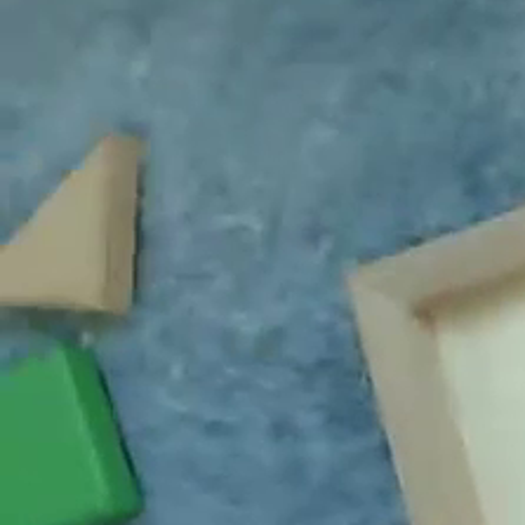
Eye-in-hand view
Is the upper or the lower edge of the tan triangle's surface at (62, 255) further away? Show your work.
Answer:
Normal (right, down, forward): x=-0.61, y=-0.14, z=-0.78
Result: Upper
